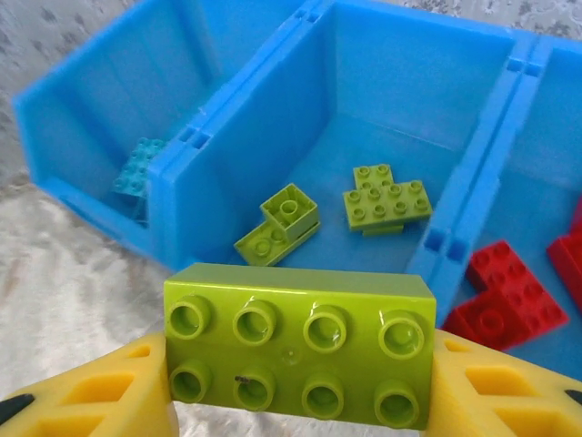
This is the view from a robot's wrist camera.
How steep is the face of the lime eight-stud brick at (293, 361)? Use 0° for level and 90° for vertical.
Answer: 33 degrees
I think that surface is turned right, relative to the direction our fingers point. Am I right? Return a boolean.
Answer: false
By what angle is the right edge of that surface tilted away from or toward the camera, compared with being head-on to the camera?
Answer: toward the camera by 10 degrees
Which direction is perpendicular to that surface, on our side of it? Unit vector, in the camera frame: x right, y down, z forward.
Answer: [-0.16, 0.06, -0.98]
